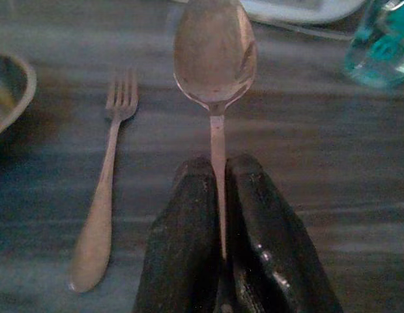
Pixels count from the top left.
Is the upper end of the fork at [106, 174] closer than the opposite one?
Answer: no
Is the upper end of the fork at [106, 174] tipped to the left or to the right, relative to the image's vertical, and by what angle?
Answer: 11° to the right
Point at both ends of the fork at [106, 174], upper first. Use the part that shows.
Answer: [128, 69] and [83, 293]
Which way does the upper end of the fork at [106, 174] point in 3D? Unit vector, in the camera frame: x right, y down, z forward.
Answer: [-0.10, -0.72, 0.69]
